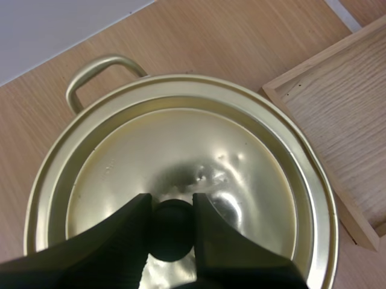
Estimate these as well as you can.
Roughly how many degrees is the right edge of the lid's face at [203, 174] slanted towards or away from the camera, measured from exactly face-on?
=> 0 deg.
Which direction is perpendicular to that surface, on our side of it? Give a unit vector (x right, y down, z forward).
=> (-0.05, -0.11, -0.99)
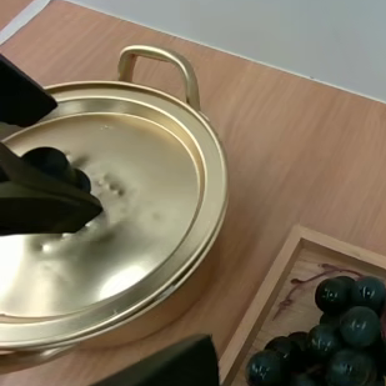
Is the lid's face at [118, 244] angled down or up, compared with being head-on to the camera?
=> Up.
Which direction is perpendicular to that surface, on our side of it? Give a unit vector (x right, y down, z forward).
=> (-0.24, -0.59, -0.77)
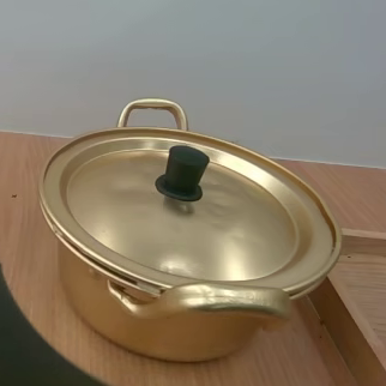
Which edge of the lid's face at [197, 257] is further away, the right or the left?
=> The right edge.
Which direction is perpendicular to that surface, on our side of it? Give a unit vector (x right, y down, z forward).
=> (0.21, -0.84, -0.50)
